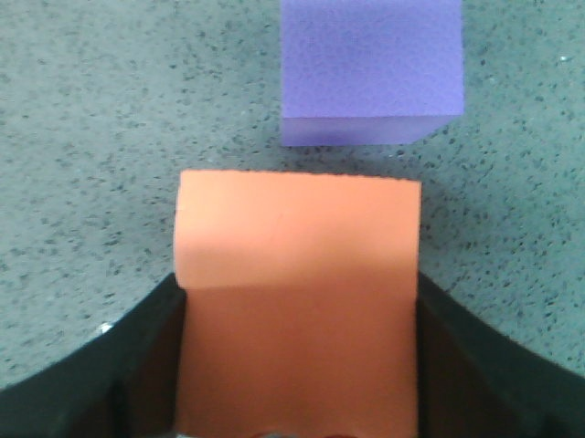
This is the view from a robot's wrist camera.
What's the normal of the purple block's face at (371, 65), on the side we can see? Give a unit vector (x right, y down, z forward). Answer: (0.00, -0.02, -1.00)
